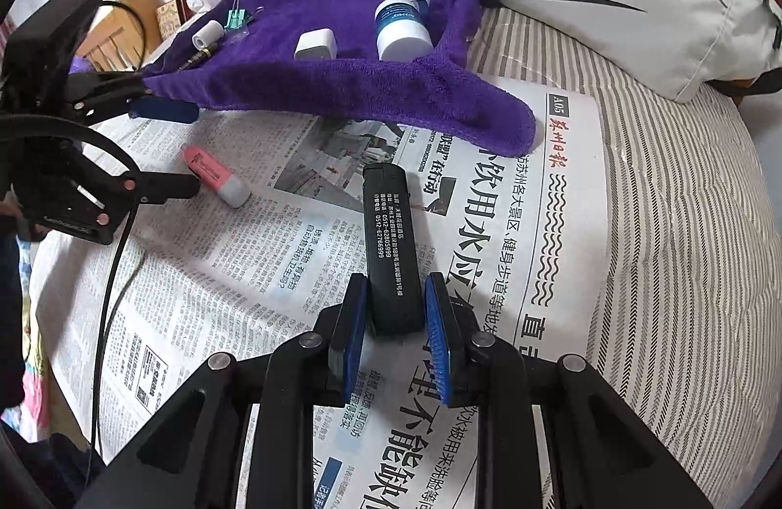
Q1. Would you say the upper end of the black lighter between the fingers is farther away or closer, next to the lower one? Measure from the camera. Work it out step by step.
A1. Ends: upper 381,162; lower 402,335
Axis, lower to upper (right, down, forward): [-0.11, -0.92, 0.38]
Result: farther away

